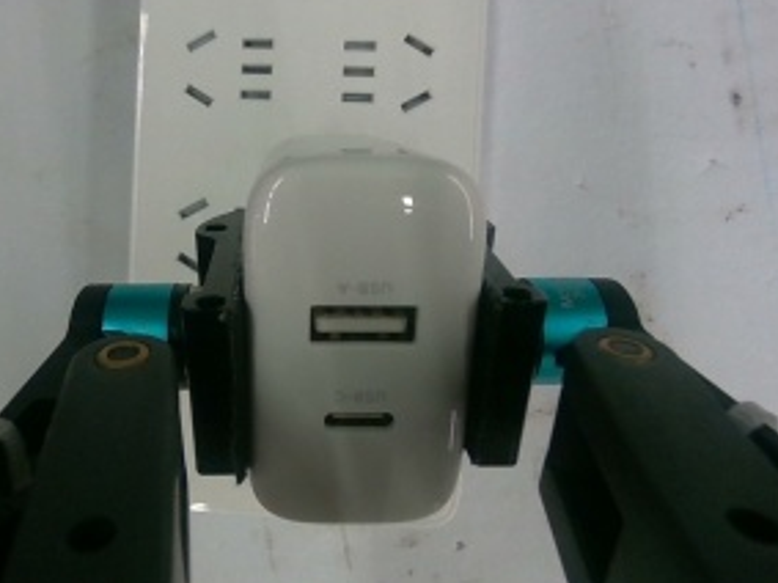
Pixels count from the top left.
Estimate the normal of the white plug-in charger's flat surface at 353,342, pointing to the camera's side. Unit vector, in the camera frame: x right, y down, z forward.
x=0.14, y=0.23, z=-0.96
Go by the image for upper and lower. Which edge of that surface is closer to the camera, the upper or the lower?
upper
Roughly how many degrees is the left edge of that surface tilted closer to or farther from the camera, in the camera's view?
5 degrees closer
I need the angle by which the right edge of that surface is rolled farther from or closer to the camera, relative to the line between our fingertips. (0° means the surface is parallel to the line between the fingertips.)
2 degrees closer
